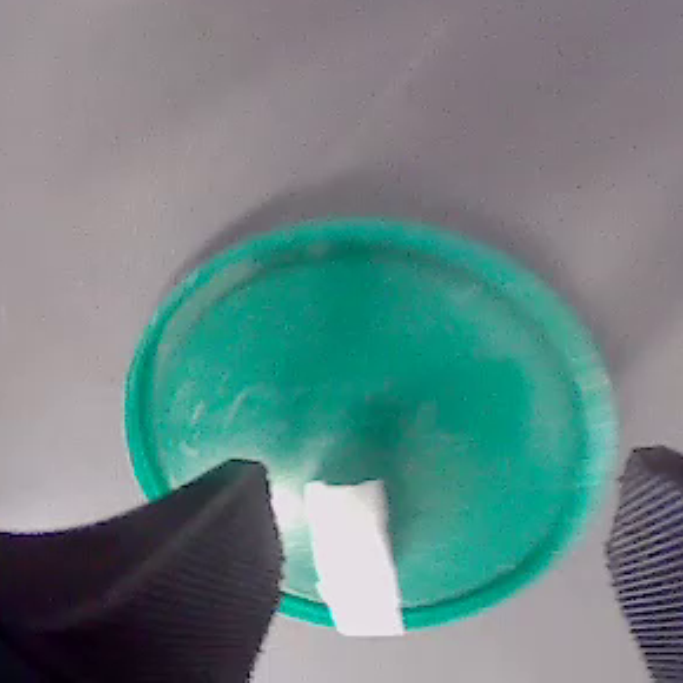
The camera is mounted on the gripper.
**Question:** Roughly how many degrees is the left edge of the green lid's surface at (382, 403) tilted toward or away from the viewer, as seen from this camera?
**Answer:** 4° toward the viewer.

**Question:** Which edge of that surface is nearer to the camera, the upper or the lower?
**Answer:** The upper edge.

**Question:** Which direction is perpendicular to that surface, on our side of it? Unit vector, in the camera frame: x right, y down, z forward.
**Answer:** x=0.00, y=0.26, z=-0.97

